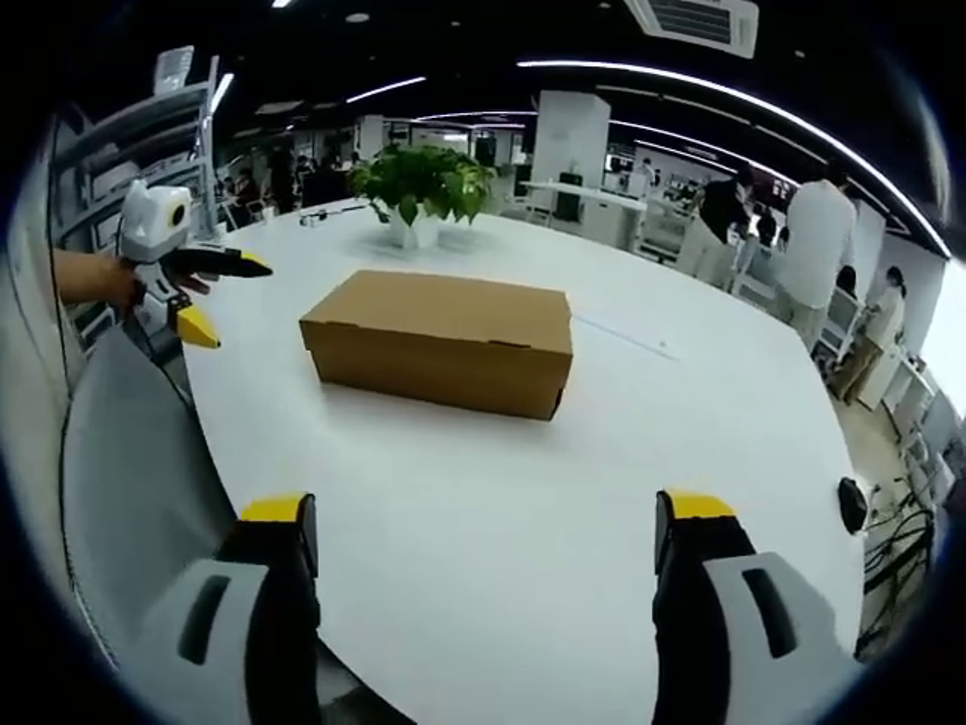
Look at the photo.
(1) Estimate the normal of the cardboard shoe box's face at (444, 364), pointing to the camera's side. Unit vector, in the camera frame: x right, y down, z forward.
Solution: (-0.16, 0.61, -0.78)
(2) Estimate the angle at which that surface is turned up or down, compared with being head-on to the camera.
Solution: down by 39°
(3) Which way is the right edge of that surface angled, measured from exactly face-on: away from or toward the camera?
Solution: toward
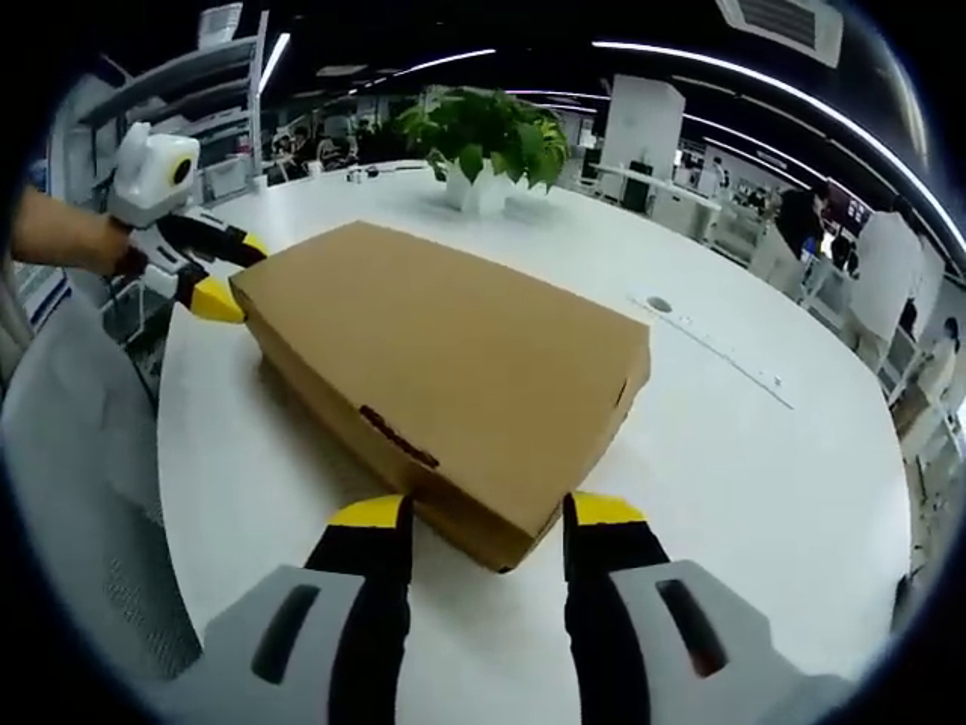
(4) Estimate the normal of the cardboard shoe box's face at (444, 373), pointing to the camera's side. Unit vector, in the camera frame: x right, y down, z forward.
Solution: (0.04, -0.74, -0.68)
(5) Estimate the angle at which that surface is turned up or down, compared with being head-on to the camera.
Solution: up by 45°
